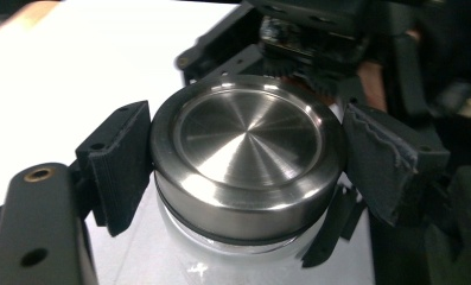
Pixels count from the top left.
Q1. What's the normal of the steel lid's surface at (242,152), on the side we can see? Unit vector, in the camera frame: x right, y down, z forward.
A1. (0.04, -0.63, -0.78)

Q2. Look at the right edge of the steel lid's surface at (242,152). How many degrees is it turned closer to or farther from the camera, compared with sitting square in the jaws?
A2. 1 deg farther from the camera.

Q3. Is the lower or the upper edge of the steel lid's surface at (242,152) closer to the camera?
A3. The lower edge.

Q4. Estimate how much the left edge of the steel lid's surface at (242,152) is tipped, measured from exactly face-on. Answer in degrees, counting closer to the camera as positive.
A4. 4

